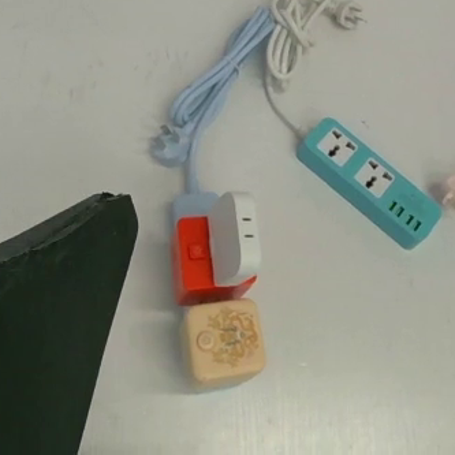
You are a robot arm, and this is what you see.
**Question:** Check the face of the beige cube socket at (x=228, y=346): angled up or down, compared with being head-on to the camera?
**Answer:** Up.

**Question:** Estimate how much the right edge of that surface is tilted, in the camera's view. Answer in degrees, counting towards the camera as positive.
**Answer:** -8

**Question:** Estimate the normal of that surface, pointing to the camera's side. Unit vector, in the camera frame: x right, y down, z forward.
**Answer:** (0.13, -0.33, -0.93)

